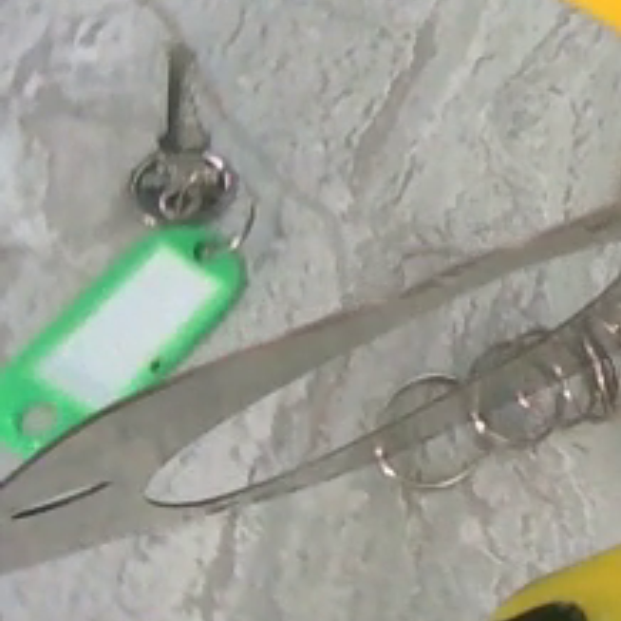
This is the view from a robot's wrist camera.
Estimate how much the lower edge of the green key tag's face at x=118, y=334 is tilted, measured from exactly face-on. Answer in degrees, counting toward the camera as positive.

11

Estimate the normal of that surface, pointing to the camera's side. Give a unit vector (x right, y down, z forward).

[-0.02, -0.20, -0.98]

